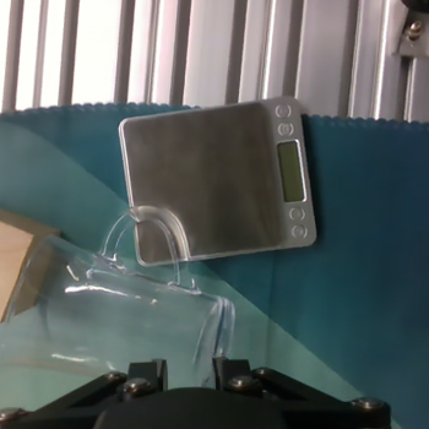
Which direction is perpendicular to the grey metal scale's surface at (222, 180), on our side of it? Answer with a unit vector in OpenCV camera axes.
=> x=0.02, y=0.01, z=-1.00
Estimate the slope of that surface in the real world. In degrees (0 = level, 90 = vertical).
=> 2°
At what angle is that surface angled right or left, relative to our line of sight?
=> 2° right
